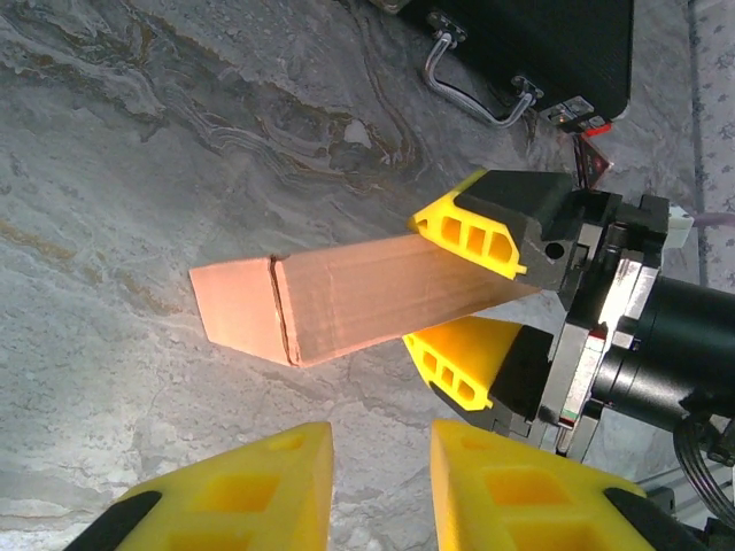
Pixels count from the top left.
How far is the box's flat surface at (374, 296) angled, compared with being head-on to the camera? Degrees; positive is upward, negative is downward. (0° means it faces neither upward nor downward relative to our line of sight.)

-3

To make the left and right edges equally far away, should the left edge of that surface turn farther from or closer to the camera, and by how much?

Turn it 33 degrees farther from the camera.

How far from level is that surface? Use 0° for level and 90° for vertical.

5 degrees.

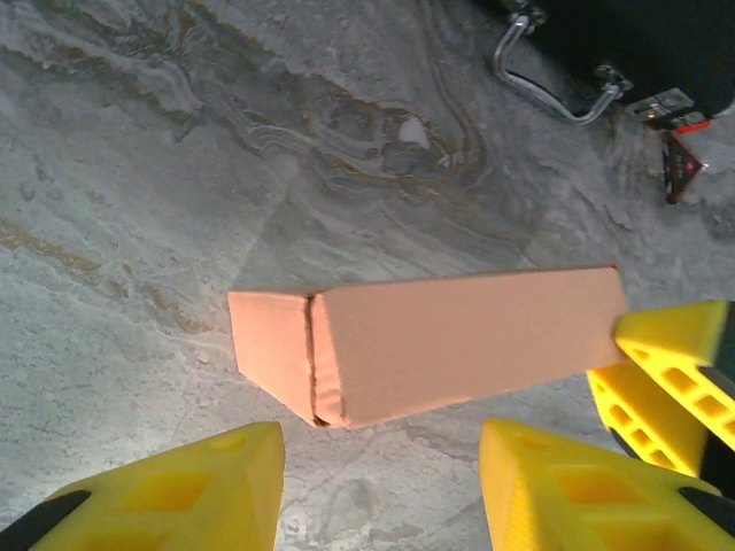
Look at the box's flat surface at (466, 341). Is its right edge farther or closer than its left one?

Farther.

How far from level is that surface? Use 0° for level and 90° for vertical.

7 degrees.

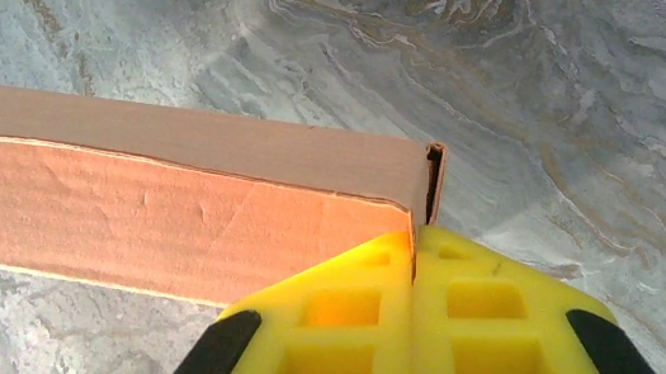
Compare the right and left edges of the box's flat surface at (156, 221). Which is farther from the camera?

Left.

